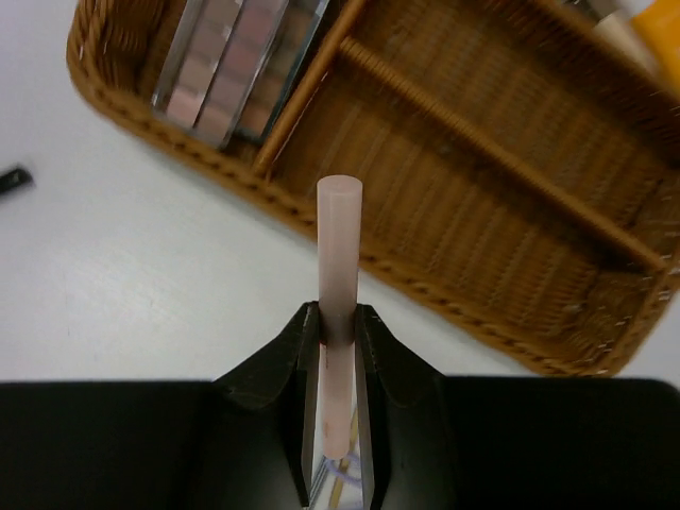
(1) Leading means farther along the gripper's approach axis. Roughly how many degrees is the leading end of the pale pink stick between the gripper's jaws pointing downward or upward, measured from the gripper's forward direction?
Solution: 73 deg up.
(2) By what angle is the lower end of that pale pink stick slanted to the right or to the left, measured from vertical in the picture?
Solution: 1 deg left.
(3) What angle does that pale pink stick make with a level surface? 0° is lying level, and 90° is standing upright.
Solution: 22 deg.
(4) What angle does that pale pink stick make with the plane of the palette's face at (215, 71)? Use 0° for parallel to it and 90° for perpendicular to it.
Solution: 15 deg.
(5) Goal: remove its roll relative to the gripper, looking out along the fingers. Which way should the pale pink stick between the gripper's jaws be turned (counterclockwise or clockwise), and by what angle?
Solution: Turn it 2 deg CCW.
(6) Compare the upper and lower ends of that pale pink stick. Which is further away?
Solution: Lower.
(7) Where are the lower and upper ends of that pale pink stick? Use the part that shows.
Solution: (336, 459) and (341, 175)
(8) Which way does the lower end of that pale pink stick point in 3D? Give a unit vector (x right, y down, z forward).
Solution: [-0.01, 0.85, 0.53]
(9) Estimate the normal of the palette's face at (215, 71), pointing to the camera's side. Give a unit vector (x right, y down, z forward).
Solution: [0.06, 0.28, -0.96]
